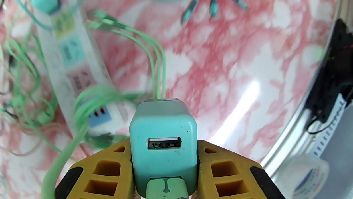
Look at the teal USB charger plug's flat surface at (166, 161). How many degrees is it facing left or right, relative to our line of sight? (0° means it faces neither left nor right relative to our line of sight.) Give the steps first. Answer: Normal (right, down, forward): (0.11, 0.16, -0.98)
Result: Right by 4 deg.
